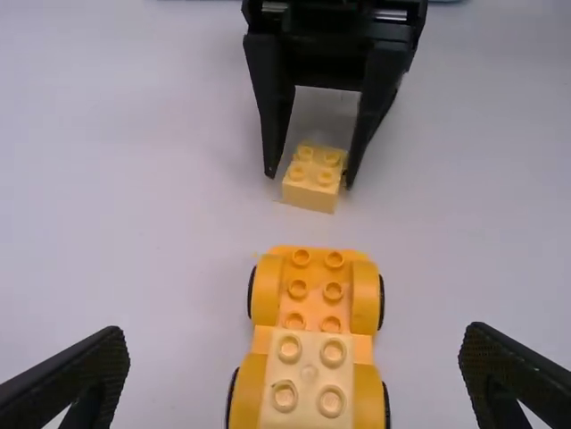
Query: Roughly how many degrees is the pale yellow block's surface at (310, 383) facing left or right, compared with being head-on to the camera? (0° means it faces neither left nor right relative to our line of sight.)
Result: 1 degree left
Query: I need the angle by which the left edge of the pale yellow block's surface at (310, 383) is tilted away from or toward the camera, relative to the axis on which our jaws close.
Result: 4 degrees away from the camera
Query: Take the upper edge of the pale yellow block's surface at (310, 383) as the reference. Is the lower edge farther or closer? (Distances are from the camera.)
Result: closer
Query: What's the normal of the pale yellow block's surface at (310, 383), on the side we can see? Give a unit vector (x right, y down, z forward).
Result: x=-0.09, y=-0.61, z=-0.79
